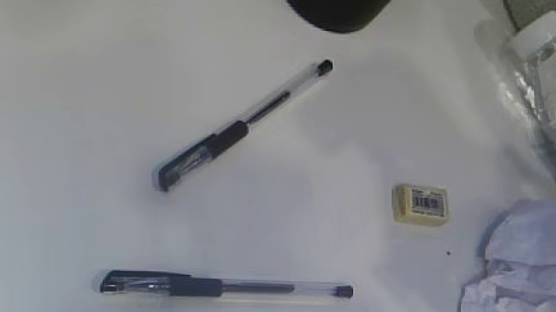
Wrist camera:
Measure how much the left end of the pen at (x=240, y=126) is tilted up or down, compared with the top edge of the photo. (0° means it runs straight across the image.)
35° down
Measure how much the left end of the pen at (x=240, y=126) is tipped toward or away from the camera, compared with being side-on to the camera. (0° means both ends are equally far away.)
41° toward
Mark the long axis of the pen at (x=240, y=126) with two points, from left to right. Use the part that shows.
(x=158, y=185) and (x=331, y=61)
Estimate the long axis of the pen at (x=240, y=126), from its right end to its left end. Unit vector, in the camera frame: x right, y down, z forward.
x=-0.60, y=0.45, z=-0.66
